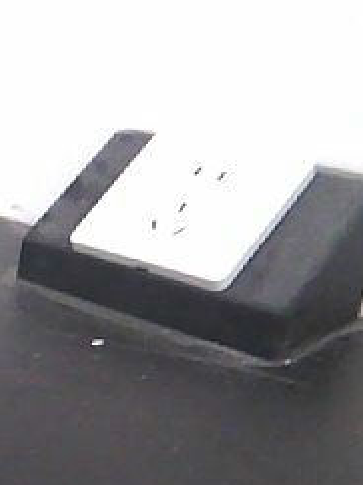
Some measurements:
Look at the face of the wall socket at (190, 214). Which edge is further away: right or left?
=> the left edge
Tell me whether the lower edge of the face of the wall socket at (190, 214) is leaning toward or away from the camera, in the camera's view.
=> toward the camera
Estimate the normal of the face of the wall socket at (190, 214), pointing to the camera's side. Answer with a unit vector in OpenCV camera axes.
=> [-0.13, -0.71, -0.70]
